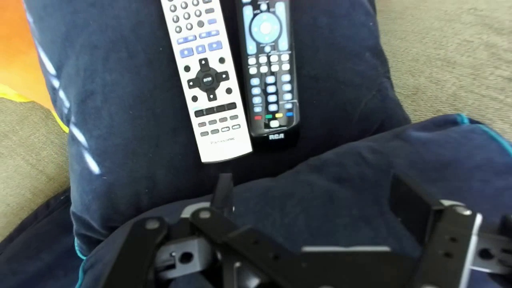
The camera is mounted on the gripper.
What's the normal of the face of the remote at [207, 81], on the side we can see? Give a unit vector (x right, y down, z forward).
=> [0.03, 0.17, -0.98]
